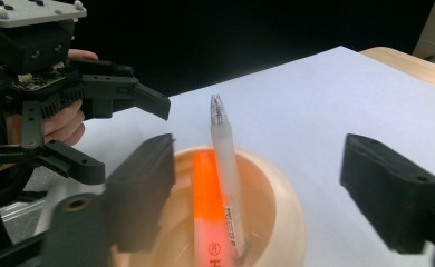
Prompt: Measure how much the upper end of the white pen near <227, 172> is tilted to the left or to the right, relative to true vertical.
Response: 6 degrees to the right

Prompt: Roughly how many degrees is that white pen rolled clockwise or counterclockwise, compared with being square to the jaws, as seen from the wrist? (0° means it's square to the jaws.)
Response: 10 degrees counterclockwise

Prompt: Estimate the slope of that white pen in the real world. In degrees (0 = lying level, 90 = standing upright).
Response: 55 degrees

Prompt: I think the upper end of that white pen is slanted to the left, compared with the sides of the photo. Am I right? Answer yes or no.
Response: Yes

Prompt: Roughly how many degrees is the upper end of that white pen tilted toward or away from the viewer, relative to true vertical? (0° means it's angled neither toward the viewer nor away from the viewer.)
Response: 34 degrees away from the viewer

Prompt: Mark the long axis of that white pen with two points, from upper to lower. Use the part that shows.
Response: <214, 94> and <242, 258>

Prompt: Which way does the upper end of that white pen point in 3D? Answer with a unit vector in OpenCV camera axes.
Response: (-0.17, -0.98, -0.07)

